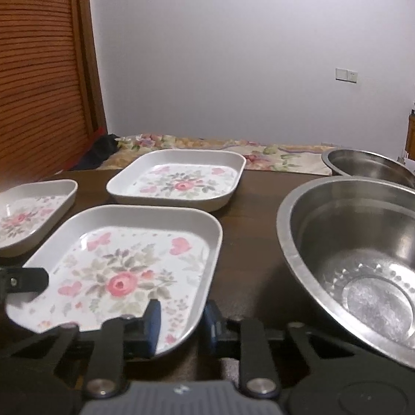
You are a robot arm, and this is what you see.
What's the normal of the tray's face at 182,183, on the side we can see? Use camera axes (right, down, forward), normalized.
(-0.04, -0.87, -0.50)
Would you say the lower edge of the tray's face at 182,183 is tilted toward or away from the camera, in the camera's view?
toward the camera
